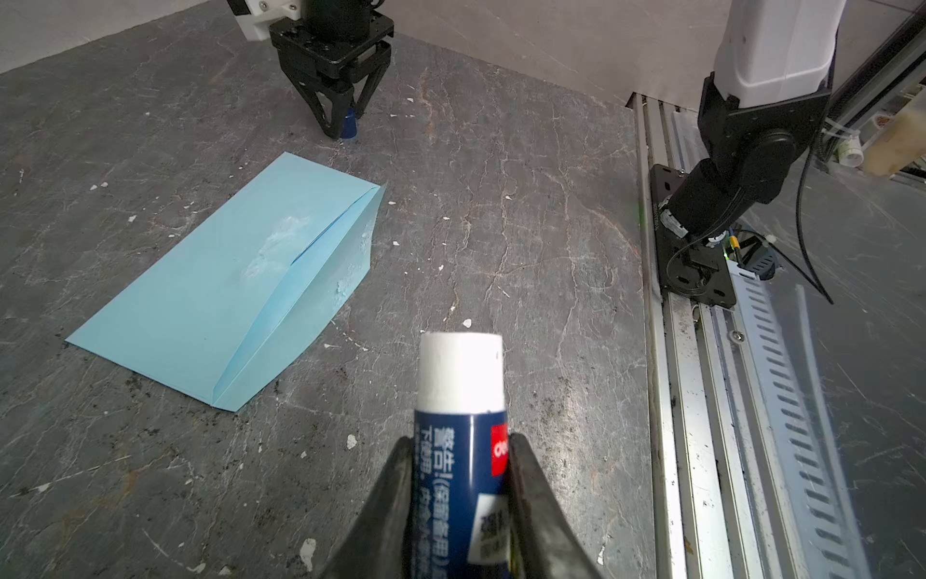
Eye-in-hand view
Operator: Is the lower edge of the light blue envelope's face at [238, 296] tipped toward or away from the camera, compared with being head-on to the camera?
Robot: Toward.
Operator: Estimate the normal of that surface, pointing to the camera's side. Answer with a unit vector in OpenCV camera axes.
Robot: (0.11, -0.57, -0.82)
